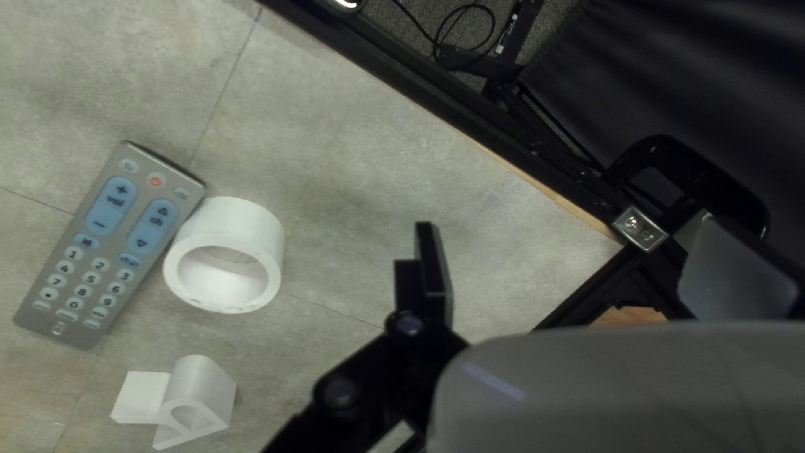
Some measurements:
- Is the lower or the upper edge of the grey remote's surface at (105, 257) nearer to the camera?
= The upper edge.
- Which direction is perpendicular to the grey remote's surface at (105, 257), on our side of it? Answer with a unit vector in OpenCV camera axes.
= [0.18, 0.53, -0.83]
